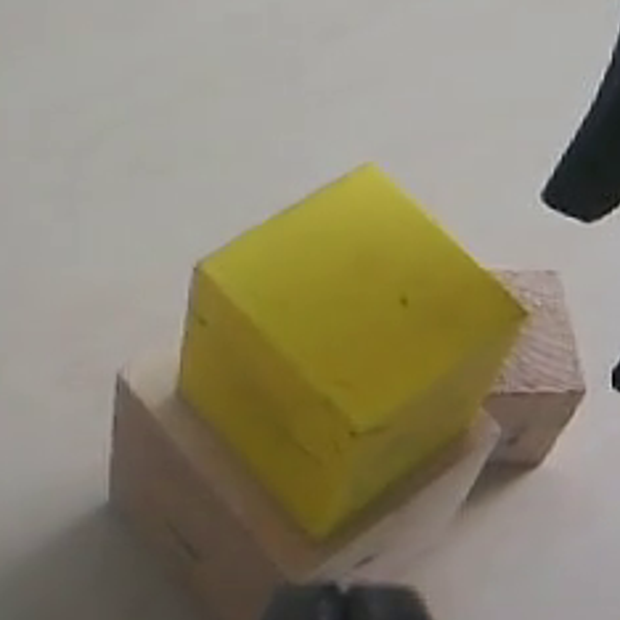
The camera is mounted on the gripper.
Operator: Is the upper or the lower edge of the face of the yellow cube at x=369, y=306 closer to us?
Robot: The lower edge
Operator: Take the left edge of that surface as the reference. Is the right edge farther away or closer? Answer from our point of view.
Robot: Farther away
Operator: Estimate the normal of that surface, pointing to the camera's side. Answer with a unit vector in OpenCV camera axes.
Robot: (0.14, -0.57, -0.81)
